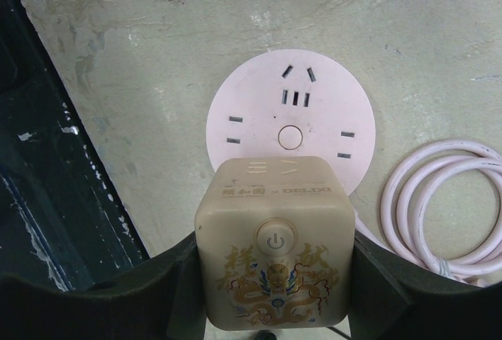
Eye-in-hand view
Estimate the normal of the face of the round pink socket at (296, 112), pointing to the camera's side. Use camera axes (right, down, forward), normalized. [-0.11, 0.18, -0.98]
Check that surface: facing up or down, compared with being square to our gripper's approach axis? up
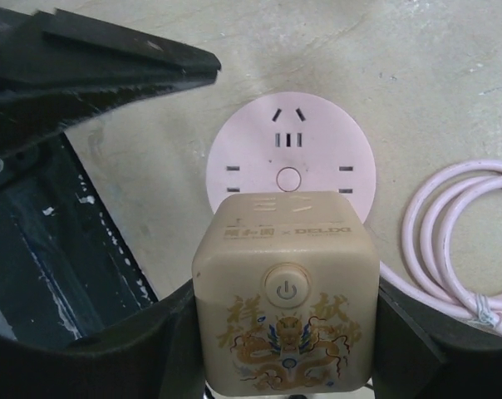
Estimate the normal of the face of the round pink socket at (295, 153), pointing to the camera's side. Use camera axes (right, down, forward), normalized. [-0.24, 0.11, -0.96]
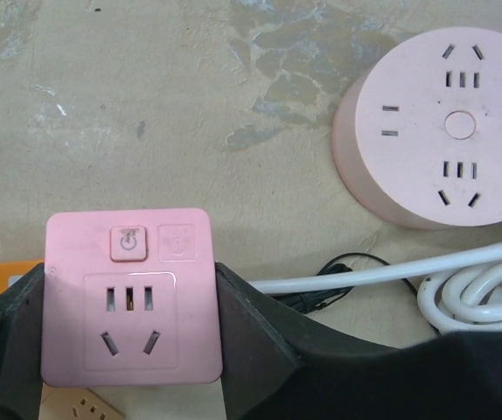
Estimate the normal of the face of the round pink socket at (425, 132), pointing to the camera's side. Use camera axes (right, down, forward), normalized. [0.19, -0.10, -0.98]
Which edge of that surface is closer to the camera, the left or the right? left
